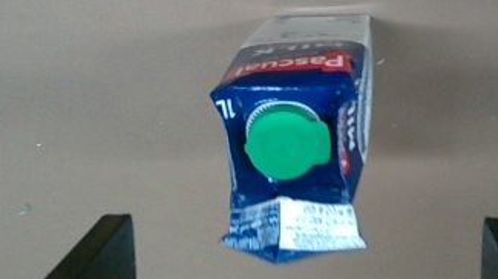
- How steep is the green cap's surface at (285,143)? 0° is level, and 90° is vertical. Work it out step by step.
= Normal (right, down, forward): x=-0.08, y=0.30, z=-0.95
Up: x=-0.17, y=0.36, z=-0.92
Result: 6 deg.
